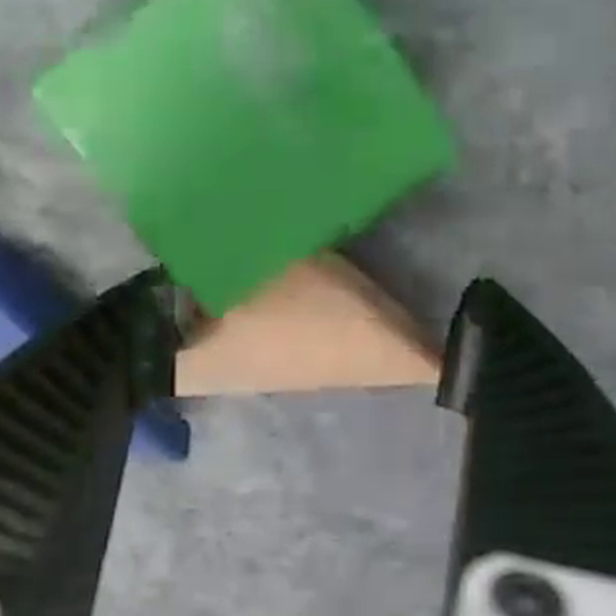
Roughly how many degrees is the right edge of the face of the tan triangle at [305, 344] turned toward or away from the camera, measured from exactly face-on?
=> 1 degree toward
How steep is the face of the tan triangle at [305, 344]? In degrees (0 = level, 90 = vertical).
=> 5 degrees
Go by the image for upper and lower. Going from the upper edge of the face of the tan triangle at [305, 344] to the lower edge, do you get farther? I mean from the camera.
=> yes
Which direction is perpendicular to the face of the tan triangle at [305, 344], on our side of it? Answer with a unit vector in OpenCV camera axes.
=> (-0.01, 0.60, -0.80)
